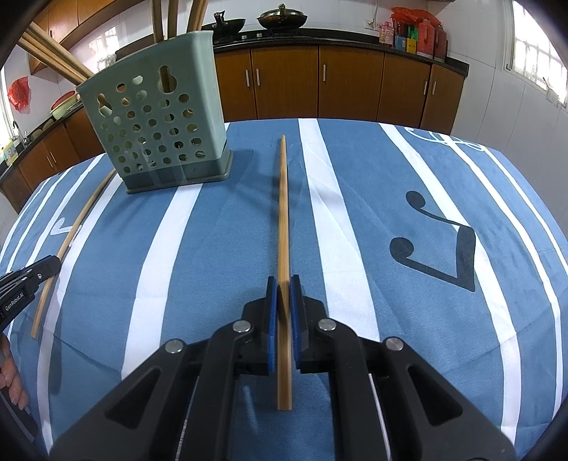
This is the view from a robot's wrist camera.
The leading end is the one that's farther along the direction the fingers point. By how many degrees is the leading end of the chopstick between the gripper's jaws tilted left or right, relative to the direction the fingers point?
0 degrees.

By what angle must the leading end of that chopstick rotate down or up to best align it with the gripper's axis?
Turn it down by 36 degrees.

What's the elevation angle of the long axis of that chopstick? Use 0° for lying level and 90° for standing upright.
0 degrees.

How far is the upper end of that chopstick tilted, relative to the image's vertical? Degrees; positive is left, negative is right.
0

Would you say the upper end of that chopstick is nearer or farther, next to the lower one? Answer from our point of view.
Farther.

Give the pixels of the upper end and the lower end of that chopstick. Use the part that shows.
column 283, row 135 and column 284, row 410

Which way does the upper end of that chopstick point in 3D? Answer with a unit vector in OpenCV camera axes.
[-0.01, -0.77, 0.64]

